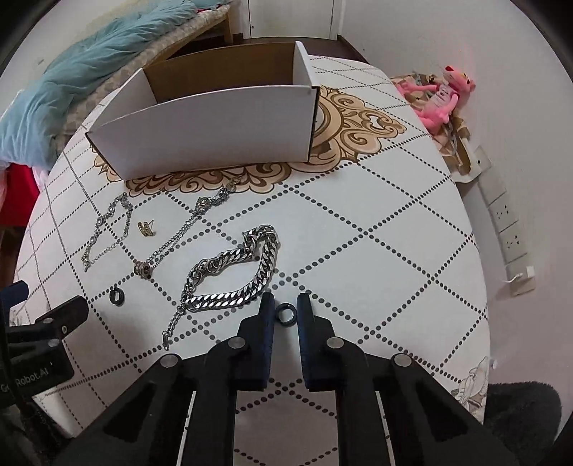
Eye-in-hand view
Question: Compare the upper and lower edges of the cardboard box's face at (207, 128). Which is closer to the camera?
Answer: Upper.

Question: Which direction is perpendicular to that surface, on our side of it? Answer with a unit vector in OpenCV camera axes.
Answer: x=0.06, y=0.91, z=-0.42

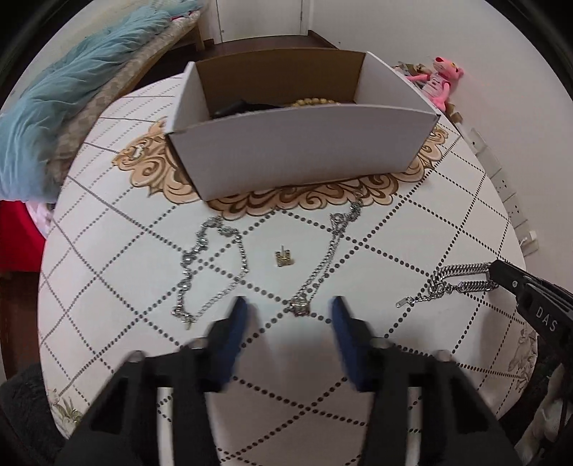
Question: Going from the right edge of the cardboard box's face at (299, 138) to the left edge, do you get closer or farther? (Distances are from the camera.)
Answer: Closer.

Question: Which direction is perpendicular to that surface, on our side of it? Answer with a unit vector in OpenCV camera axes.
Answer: x=0.22, y=0.89, z=-0.40

